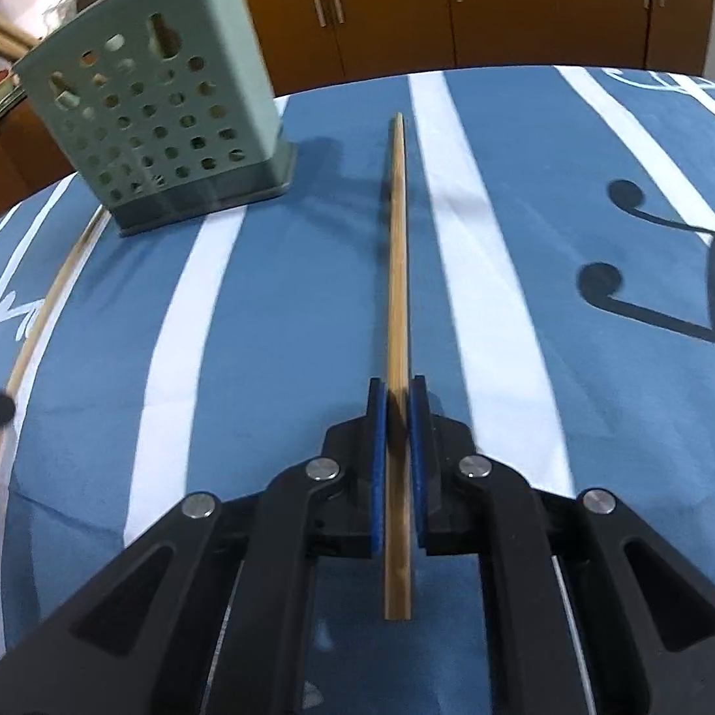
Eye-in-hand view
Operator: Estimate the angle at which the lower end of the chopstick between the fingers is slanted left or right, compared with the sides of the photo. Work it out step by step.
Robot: Ends: lower [398, 620]; upper [398, 113]
Result: 0 deg
